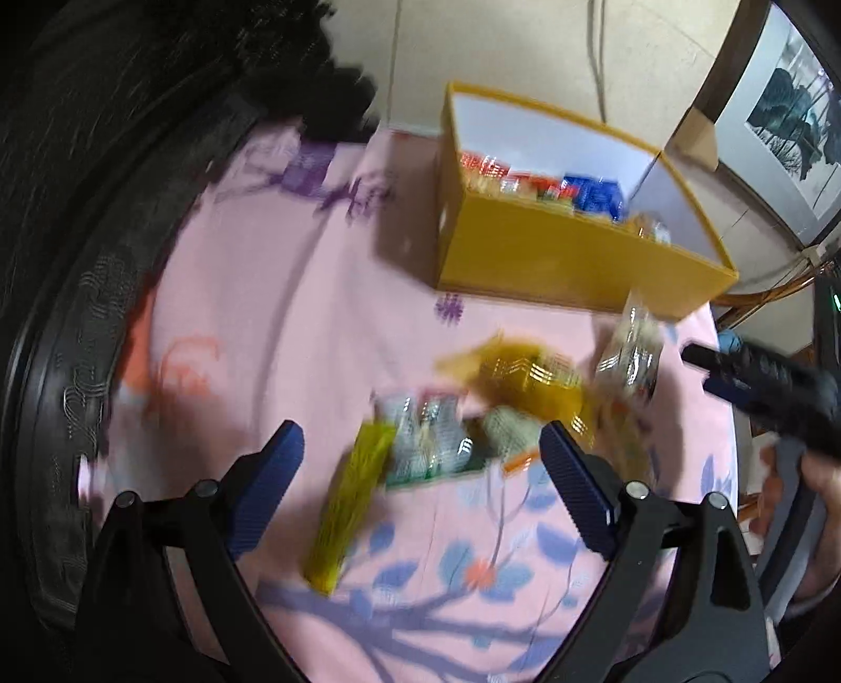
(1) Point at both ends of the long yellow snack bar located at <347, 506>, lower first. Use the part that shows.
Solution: <314, 590> and <381, 420>
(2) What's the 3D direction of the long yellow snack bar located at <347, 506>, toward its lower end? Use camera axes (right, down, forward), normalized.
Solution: [-0.32, 0.82, -0.47]
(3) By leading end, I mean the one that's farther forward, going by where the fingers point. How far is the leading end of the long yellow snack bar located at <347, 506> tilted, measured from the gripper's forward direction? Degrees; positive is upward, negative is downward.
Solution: 44
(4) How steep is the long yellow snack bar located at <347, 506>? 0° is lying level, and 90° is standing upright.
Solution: 2°
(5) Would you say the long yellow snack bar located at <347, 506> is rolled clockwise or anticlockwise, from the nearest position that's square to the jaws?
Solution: Clockwise
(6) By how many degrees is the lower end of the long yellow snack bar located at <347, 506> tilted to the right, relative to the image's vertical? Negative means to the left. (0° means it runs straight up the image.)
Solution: -22
